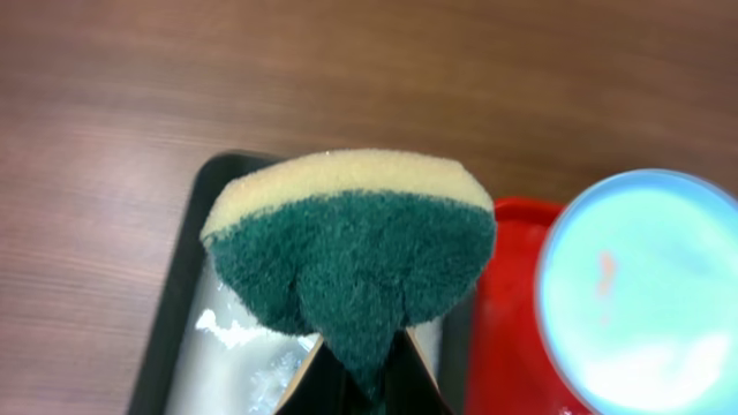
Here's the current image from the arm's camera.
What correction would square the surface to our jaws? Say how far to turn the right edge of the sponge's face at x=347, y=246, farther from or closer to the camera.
Turn it 4° closer to the camera
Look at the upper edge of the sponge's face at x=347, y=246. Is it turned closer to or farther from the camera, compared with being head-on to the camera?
Closer
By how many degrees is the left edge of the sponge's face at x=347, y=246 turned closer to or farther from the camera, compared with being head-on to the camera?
1° closer
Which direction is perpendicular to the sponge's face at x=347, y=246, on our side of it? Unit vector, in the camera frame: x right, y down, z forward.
x=0.07, y=0.41, z=-0.91
